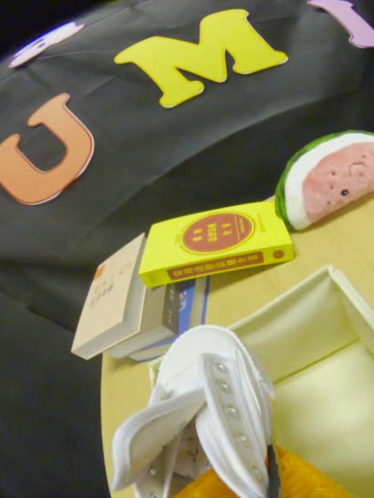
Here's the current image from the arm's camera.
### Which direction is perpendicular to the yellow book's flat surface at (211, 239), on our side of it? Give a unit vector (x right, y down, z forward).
(-0.28, -0.74, -0.62)

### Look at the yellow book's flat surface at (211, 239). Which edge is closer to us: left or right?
the right edge

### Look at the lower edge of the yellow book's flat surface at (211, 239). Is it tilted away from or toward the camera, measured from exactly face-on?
toward the camera

